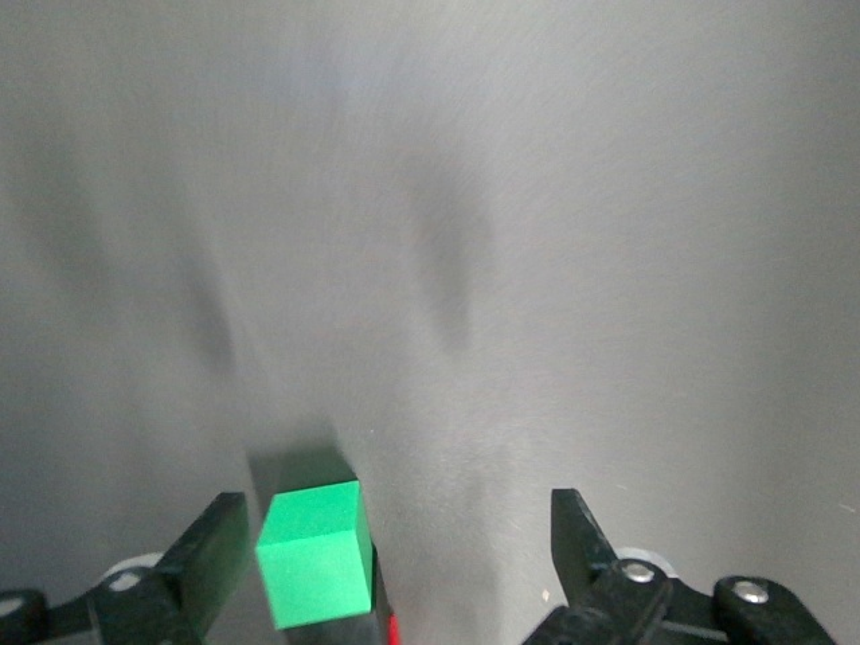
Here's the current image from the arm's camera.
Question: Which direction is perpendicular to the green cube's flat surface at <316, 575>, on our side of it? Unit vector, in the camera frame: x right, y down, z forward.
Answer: [0.16, 0.21, -0.97]

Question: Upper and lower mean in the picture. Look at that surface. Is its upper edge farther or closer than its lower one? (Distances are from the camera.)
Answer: Closer

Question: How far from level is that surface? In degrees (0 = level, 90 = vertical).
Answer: 4°

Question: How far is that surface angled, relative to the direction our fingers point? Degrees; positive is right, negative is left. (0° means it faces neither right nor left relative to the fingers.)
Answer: 9

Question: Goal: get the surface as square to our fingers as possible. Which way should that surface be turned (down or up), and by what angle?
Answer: Turn it up by 8°

